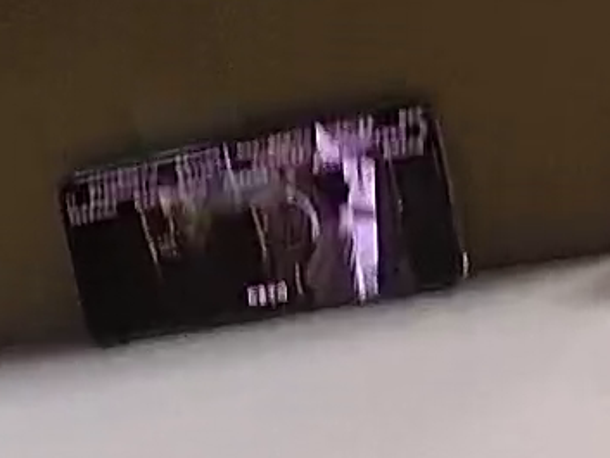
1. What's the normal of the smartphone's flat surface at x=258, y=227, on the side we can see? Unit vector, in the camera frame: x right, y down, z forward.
x=-0.21, y=0.00, z=-0.98
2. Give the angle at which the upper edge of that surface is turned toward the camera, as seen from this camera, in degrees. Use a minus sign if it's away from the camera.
0
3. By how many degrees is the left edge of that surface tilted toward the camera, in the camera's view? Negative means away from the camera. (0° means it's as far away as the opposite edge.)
-14
